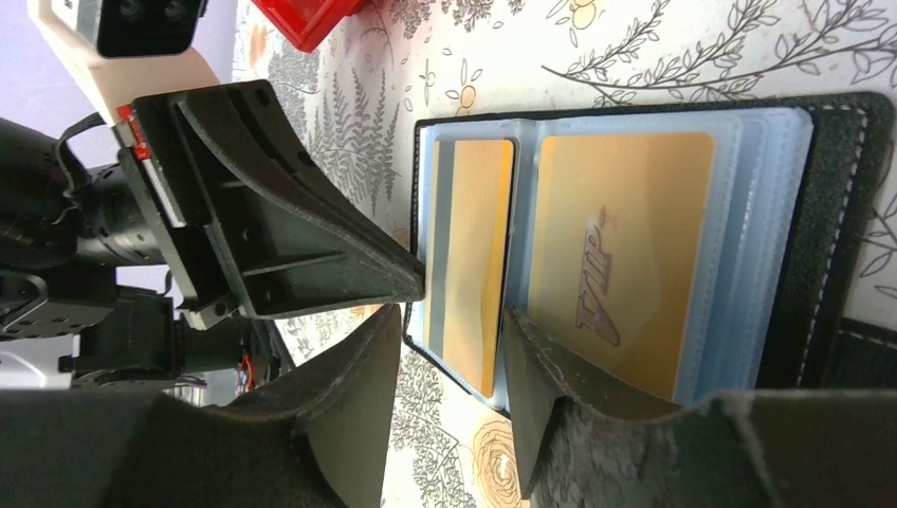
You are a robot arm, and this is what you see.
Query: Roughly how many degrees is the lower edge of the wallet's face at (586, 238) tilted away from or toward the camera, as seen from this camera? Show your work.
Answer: Normal (right, down, forward): [-0.82, 0.04, -0.57]
Result: away by 1°
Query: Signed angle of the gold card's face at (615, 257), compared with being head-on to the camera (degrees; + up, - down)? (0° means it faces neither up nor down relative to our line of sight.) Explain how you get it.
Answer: Normal (right, down, forward): [-0.82, 0.03, -0.57]
Result: -2
